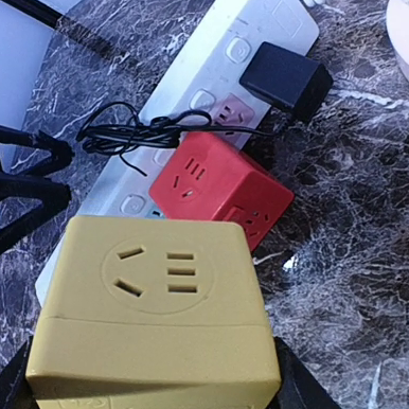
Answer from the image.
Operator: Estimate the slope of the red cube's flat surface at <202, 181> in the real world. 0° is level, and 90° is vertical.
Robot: 1 deg
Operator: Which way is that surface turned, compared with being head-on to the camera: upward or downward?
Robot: up
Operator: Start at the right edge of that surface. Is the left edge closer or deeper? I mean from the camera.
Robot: deeper
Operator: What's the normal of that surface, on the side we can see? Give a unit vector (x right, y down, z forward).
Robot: [-0.61, -0.23, -0.76]
